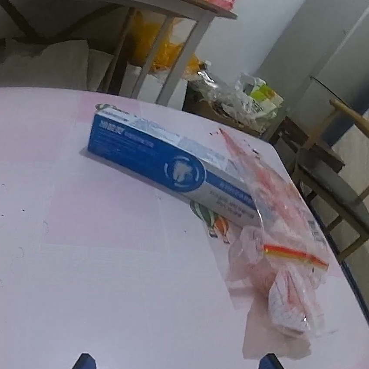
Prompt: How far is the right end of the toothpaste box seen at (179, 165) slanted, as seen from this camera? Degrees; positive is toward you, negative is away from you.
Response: 3

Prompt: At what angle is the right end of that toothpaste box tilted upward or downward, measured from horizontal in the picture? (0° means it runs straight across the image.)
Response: 29 deg downward

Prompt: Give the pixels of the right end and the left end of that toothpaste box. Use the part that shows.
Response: (263, 218) and (90, 121)

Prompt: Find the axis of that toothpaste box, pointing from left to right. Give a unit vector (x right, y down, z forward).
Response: [0.86, 0.51, 0.00]

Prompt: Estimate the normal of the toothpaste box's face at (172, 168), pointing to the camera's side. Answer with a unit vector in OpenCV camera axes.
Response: [-0.23, 0.41, -0.88]

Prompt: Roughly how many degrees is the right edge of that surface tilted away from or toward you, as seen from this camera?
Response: 17 deg toward me

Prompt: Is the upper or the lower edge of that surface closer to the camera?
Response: the upper edge

